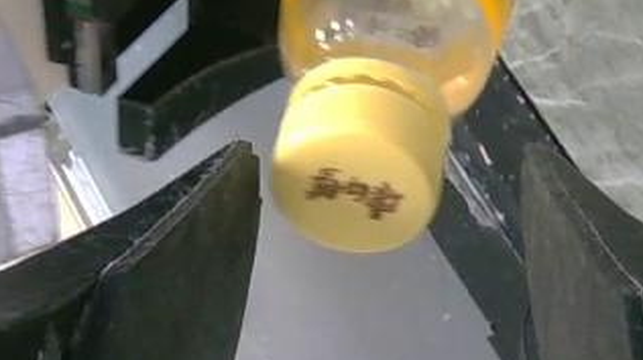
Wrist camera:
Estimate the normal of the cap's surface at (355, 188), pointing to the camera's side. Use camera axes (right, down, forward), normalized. x=-0.23, y=0.59, z=-0.77
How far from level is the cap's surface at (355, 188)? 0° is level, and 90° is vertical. 34 deg
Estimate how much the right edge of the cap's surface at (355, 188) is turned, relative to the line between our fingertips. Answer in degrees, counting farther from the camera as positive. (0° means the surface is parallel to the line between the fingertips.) -7
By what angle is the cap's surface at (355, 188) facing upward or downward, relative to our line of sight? 38 deg downward
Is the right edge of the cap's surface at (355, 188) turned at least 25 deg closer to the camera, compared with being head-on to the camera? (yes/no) no
